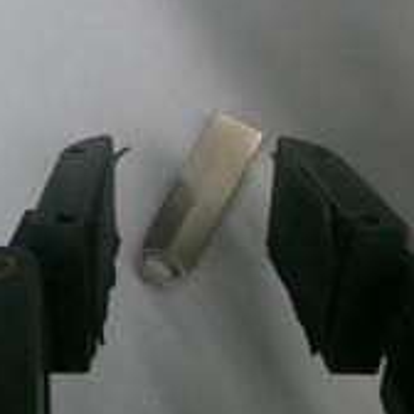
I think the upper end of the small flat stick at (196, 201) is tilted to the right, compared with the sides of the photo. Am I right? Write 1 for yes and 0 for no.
1

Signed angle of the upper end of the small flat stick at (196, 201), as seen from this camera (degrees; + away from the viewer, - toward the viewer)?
9

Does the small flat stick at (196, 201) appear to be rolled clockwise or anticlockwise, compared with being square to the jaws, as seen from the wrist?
Clockwise

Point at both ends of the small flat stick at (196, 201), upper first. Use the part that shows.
(239, 121) and (152, 281)

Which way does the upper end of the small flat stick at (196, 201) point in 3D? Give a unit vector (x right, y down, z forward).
[0.47, -0.87, 0.15]

